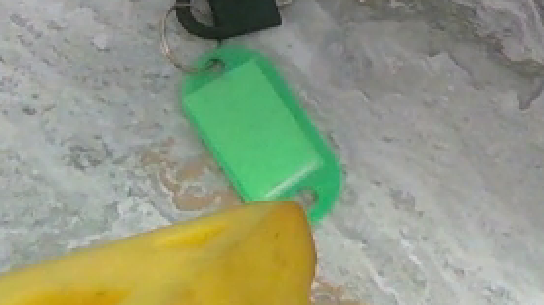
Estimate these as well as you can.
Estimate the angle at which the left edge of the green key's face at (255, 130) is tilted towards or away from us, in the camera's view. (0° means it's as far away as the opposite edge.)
6 degrees towards.

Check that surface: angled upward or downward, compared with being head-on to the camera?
Up.

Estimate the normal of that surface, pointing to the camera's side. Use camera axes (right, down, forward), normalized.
x=0.13, y=-0.14, z=-0.98

